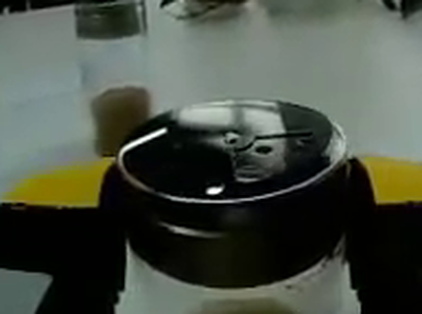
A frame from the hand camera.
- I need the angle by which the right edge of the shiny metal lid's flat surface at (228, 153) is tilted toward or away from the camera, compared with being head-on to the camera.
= Toward the camera by 3°.
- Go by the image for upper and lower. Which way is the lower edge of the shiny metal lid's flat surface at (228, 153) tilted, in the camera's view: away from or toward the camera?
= Toward the camera.
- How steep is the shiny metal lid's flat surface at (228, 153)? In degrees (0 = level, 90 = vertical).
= 10°.
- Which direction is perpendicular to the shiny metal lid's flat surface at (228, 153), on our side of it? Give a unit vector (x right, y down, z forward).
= (-0.04, -0.78, -0.62)
